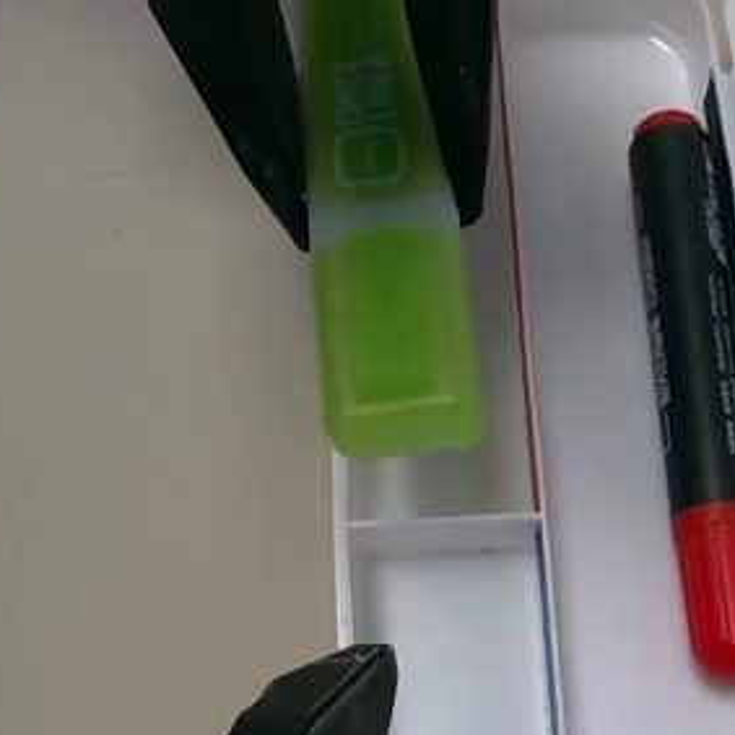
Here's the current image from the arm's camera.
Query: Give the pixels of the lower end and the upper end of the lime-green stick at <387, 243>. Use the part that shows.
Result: <409, 454> and <362, 0>
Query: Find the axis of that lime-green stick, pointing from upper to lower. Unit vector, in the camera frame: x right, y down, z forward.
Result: (0.06, 0.86, -0.50)
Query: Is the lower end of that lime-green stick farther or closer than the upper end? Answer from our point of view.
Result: closer
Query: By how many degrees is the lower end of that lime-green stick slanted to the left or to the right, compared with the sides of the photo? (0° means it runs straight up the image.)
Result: right by 6 deg
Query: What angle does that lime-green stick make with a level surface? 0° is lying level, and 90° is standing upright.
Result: 0 deg
